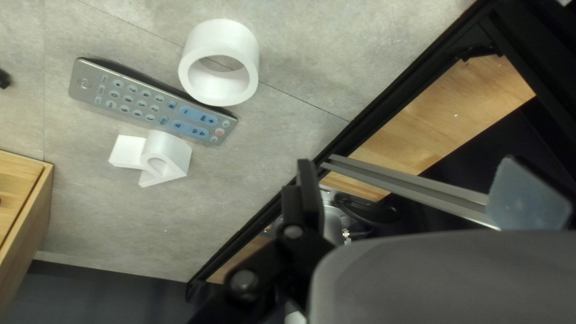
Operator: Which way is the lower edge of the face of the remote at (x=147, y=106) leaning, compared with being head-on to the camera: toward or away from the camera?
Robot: Away from the camera
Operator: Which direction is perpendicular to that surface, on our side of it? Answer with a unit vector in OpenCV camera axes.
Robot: x=0.11, y=0.78, z=-0.62
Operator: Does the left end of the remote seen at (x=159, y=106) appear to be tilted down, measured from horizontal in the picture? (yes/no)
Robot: No
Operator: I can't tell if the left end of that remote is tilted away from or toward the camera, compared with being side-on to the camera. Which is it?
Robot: Toward the camera
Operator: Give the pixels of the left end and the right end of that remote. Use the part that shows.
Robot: (x=72, y=69) and (x=231, y=136)
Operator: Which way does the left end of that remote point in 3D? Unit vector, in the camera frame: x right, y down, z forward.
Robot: x=-0.78, y=-0.33, z=-0.53
